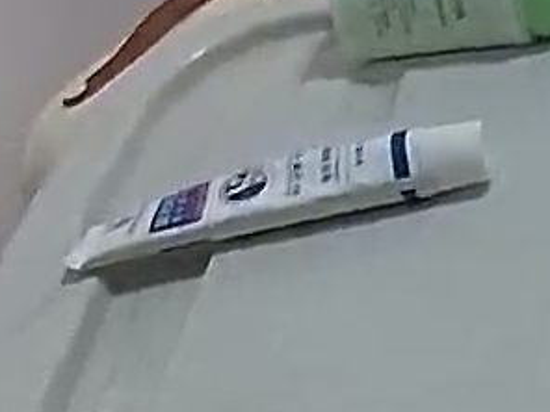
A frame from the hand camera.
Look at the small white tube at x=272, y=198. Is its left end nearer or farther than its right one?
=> Farther.
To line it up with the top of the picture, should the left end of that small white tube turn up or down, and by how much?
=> Turn it 14 degrees up.
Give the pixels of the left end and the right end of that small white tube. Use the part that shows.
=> x=62, y=258 and x=486, y=149
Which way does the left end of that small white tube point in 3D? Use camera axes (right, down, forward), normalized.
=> x=-0.94, y=0.21, z=0.28
